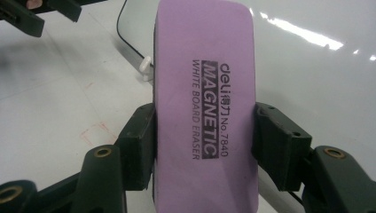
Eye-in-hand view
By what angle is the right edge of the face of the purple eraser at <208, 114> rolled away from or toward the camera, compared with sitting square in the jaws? away by 9°
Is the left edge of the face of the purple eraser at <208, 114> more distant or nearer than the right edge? nearer
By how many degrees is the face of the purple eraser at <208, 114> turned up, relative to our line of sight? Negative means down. 0
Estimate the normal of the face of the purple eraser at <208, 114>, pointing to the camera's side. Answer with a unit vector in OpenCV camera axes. [0.16, -0.05, -0.99]
